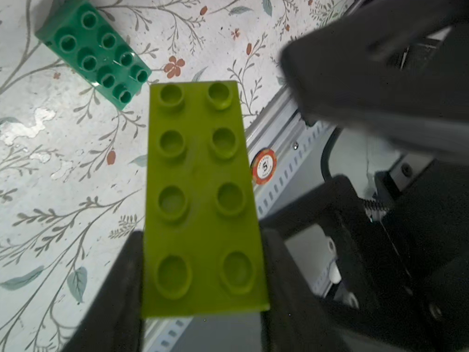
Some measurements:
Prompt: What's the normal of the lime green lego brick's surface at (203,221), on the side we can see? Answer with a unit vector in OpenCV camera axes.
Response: (0.12, -0.42, -0.90)

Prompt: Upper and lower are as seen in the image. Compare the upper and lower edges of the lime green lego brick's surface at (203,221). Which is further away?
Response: the upper edge

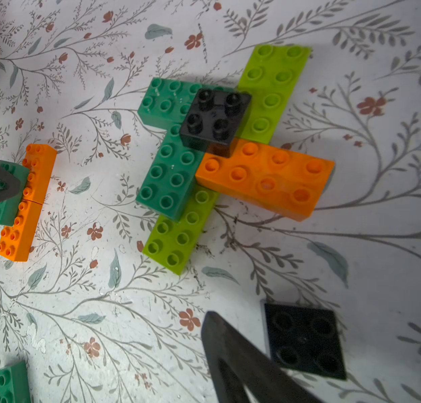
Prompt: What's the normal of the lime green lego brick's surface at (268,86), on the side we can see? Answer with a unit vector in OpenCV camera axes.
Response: (-0.03, -0.24, -0.97)

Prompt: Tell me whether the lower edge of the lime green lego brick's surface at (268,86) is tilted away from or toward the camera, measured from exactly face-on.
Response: toward the camera

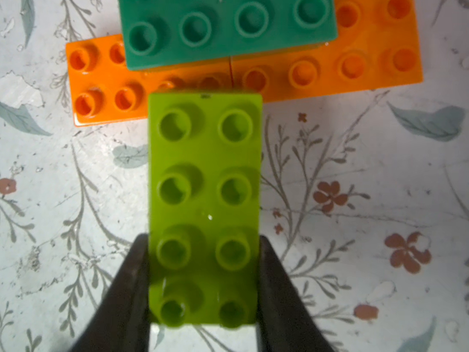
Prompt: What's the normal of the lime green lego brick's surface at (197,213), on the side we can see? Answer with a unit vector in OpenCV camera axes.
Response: (0.08, 0.26, -0.96)

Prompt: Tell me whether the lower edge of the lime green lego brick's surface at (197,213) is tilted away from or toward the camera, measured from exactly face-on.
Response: away from the camera

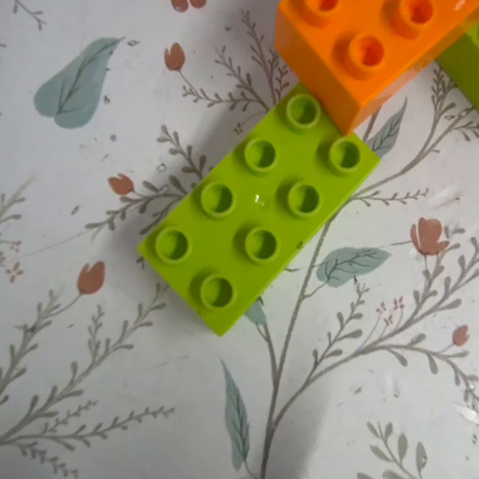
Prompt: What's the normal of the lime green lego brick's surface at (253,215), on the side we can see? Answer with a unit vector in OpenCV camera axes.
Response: (-0.02, -0.15, -0.99)

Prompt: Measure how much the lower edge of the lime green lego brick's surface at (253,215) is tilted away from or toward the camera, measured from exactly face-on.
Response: toward the camera by 11 deg

